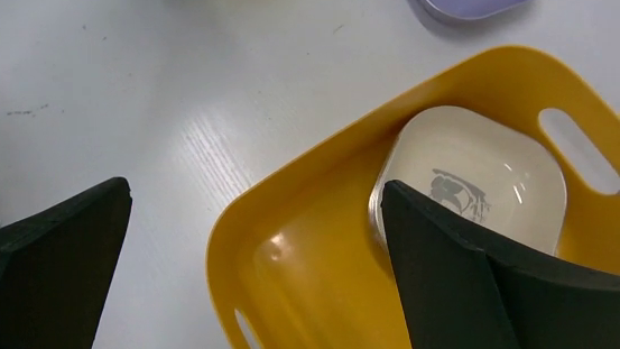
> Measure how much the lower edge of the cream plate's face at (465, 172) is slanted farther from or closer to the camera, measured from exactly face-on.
8 degrees closer to the camera.
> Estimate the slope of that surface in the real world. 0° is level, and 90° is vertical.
6 degrees.
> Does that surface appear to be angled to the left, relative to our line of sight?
No.
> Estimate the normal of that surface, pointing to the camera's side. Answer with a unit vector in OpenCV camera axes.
[0.10, -0.11, -0.99]
